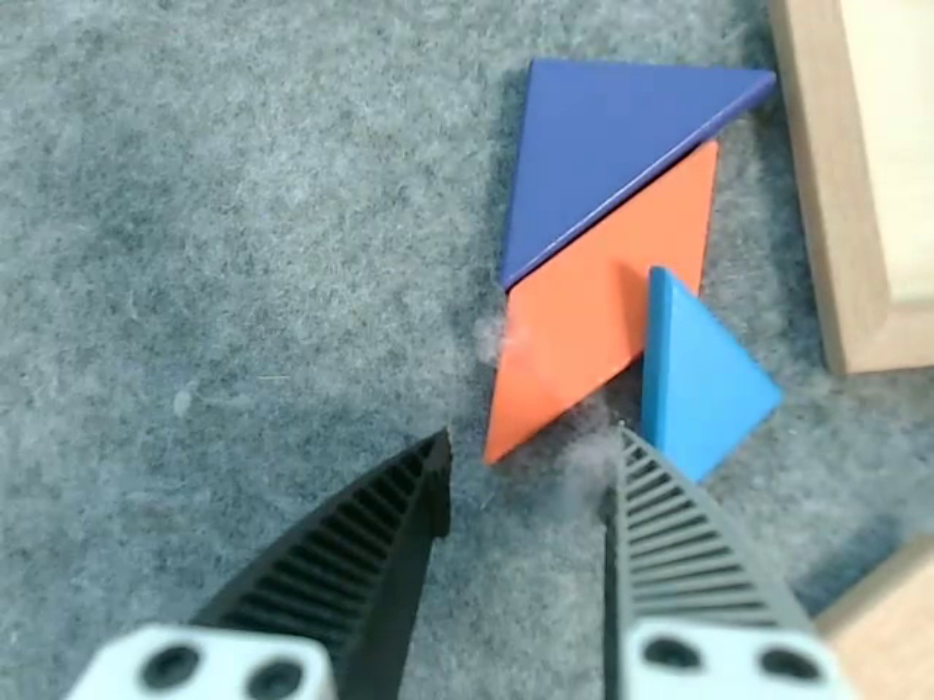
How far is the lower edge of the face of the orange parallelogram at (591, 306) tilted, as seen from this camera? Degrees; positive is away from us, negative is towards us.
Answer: -7
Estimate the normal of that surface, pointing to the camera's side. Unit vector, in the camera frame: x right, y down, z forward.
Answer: (-0.16, -0.07, -0.99)
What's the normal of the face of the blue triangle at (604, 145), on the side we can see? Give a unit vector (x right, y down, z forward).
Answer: (-0.19, -0.10, -0.98)
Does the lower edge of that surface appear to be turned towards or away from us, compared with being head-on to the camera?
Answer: towards
